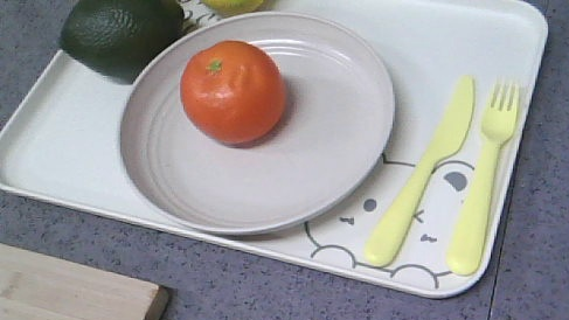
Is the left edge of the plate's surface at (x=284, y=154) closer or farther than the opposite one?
farther
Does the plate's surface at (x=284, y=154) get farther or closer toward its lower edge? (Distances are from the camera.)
closer
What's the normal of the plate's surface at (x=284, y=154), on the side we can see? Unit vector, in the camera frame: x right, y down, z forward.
x=-0.18, y=-0.61, z=-0.77
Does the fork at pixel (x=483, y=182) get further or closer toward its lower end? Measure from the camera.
closer
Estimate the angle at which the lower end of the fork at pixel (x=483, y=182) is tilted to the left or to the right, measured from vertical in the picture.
to the left by 14°
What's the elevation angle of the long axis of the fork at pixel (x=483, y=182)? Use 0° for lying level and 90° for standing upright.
1°
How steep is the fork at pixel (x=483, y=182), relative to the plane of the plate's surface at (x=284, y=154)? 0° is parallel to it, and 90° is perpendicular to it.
0°
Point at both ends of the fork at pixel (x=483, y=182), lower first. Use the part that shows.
(x=460, y=274) and (x=508, y=83)
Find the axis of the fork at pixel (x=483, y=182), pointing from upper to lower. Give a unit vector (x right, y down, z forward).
x=-0.35, y=0.77, z=-0.53
